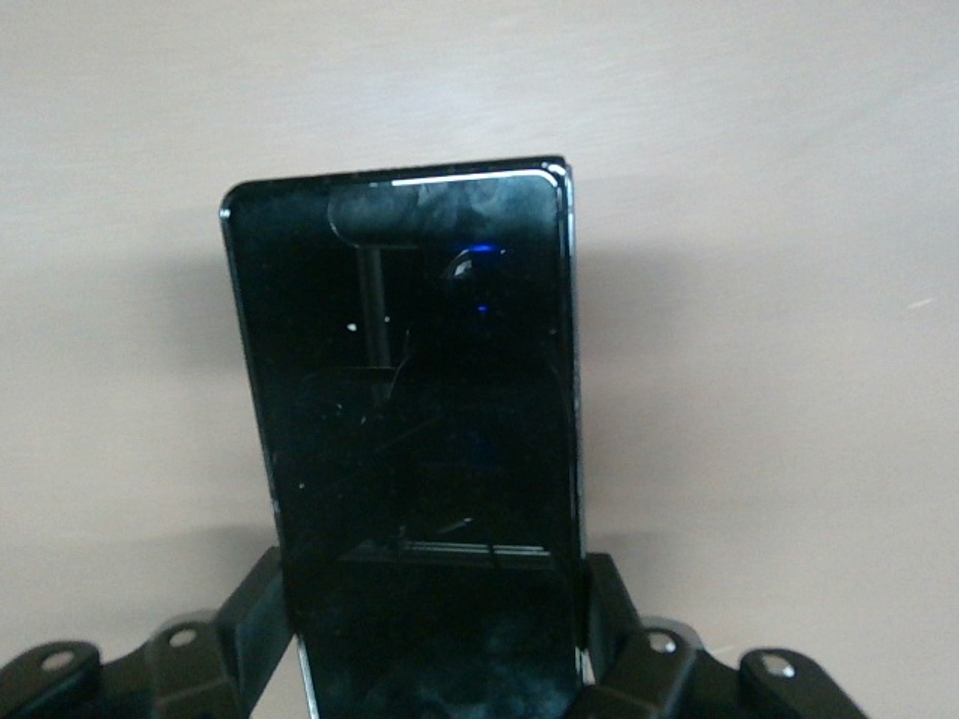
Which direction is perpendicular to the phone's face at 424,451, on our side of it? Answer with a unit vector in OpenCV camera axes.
(-0.06, 0.26, -0.96)
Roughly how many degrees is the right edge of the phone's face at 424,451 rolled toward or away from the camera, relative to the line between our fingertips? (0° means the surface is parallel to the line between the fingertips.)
4° toward.
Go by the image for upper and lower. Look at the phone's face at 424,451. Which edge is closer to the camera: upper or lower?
Upper.
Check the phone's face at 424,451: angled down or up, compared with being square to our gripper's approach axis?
Down.
